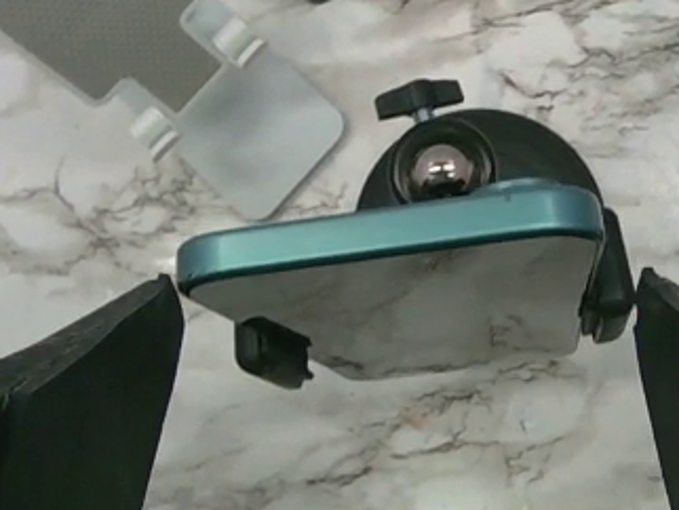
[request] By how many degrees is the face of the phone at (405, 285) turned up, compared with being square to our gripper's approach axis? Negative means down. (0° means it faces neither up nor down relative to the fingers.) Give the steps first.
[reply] Normal (right, down, forward): [0.04, 0.95, -0.30]
Fingers: [0.07, -0.81, 0.58]
Result: -19
